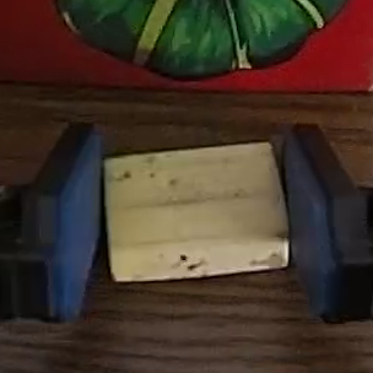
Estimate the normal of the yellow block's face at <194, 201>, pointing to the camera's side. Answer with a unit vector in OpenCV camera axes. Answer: [-0.10, -0.60, -0.79]
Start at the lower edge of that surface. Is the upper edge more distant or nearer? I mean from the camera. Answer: more distant
